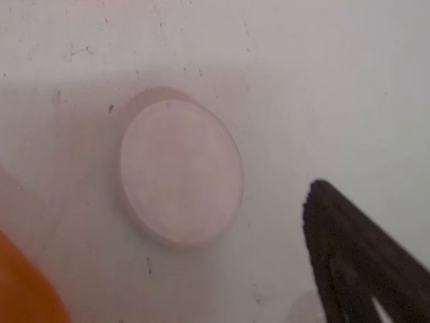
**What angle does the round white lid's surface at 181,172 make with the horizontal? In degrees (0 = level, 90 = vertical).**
2°.

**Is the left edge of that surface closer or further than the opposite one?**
Closer.

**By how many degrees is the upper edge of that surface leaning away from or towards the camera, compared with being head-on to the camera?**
Away by 12°.

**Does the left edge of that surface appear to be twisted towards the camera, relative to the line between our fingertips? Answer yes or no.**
Yes.

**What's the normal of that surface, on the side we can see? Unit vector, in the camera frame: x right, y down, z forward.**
[0.42, -0.23, -0.88]

